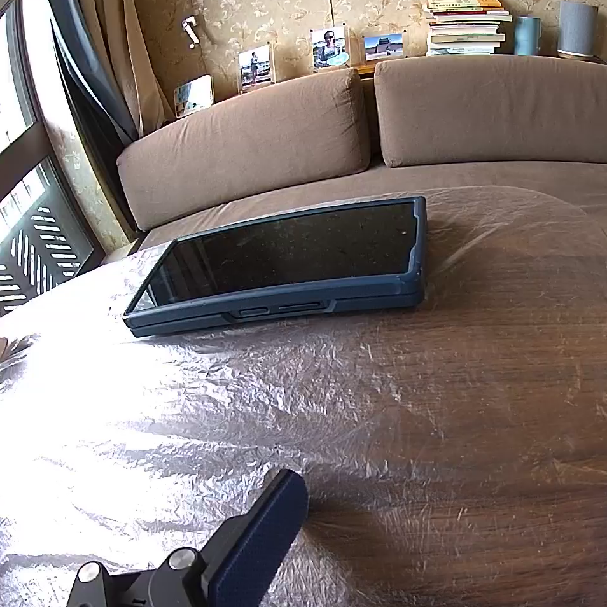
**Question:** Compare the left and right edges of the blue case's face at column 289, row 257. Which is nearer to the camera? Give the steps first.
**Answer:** Normal (right, down, forward): x=-0.32, y=-0.70, z=-0.65
Result: the right edge

